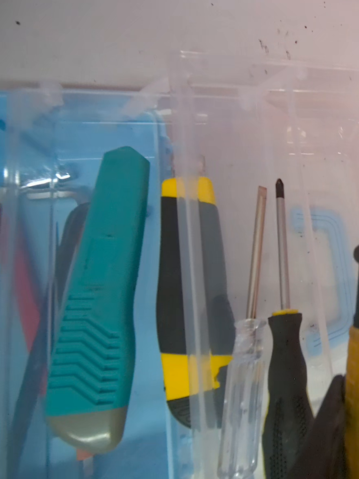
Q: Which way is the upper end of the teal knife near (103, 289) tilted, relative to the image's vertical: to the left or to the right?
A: right
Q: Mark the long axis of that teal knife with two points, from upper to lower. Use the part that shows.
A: (127, 147) and (74, 461)
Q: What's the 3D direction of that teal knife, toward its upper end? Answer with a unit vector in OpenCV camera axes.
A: (0.09, -0.96, 0.25)
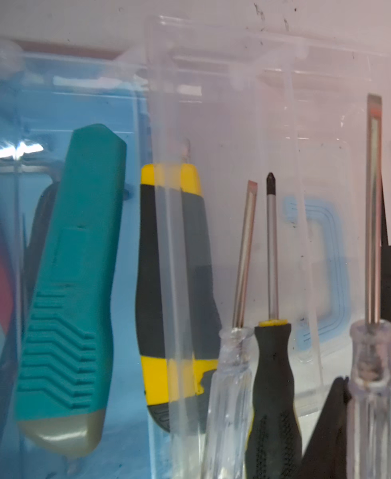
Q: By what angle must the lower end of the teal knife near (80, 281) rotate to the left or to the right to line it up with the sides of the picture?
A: turn it 4° right
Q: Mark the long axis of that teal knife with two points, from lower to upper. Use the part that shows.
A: (69, 460) and (92, 122)
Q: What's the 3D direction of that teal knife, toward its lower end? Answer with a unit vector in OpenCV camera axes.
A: (-0.01, 0.98, -0.18)
